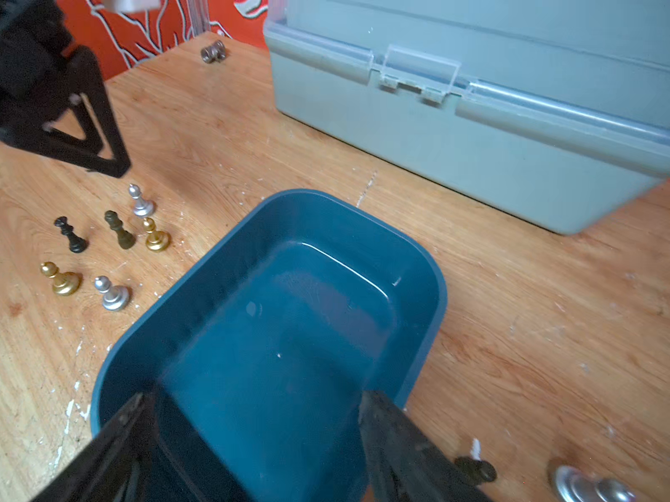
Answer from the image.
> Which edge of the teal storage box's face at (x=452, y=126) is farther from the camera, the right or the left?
left
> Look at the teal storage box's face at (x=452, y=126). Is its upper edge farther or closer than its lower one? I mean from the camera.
closer
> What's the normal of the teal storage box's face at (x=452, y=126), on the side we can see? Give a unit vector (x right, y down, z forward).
(-0.55, 0.73, -0.40)
